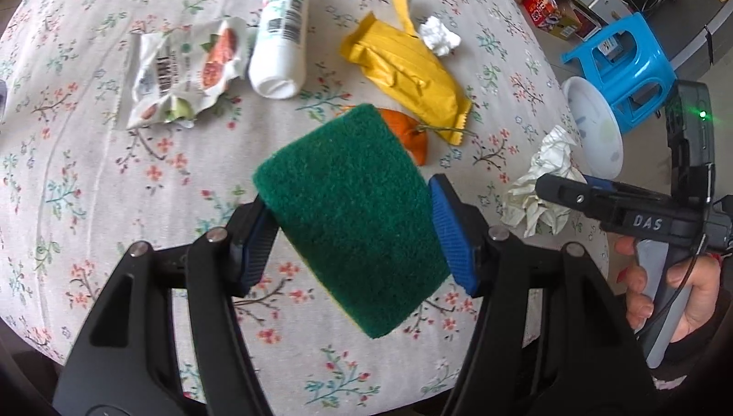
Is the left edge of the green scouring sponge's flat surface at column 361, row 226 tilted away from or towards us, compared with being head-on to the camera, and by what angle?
18 deg towards
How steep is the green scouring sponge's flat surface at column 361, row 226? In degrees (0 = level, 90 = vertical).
7 deg
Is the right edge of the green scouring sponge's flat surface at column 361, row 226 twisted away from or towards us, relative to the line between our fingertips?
away
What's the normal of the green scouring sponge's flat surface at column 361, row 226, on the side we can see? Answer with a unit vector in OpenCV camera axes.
[0.32, -0.02, -0.95]
